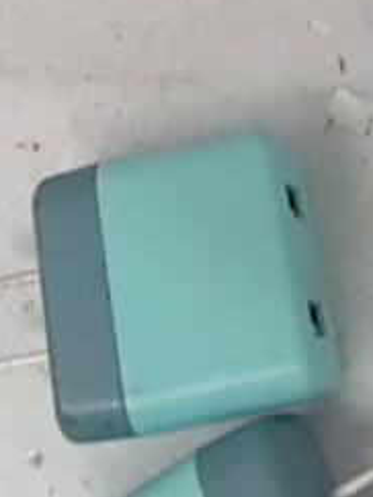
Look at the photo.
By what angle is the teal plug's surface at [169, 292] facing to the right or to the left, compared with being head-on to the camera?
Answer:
17° left
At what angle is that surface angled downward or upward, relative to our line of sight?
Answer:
2° up
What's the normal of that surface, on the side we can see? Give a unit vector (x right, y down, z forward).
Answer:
(-0.29, -0.06, -0.96)
